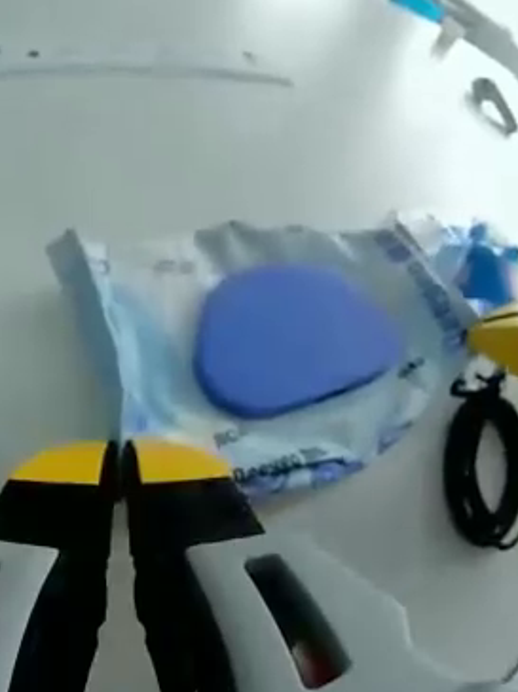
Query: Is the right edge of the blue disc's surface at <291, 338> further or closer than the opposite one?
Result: further
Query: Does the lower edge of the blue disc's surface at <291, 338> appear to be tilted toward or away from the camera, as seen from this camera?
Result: toward the camera
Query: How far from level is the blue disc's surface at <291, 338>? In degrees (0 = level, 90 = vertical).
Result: 5°
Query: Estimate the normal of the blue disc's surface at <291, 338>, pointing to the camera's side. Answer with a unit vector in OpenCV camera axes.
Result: (0.36, -0.41, -0.84)
